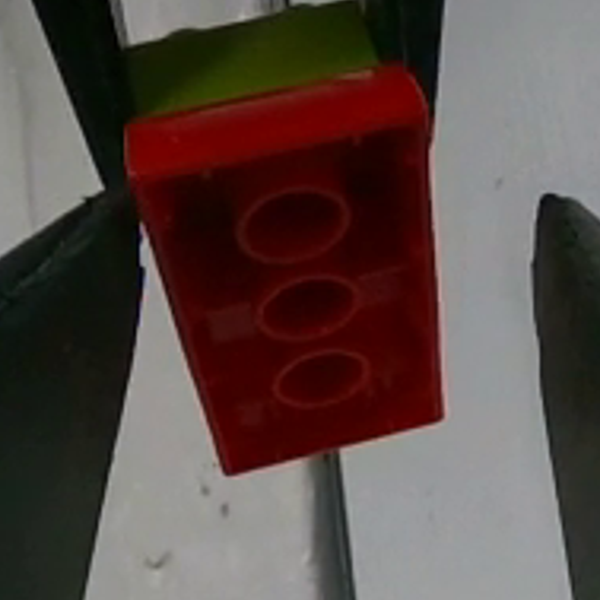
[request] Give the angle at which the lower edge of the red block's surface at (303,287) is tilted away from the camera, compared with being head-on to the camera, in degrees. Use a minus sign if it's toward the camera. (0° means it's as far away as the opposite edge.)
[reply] 52
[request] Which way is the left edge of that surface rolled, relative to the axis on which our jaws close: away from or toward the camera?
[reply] toward
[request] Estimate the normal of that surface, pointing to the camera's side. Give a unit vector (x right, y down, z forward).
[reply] (0.20, 0.78, -0.59)
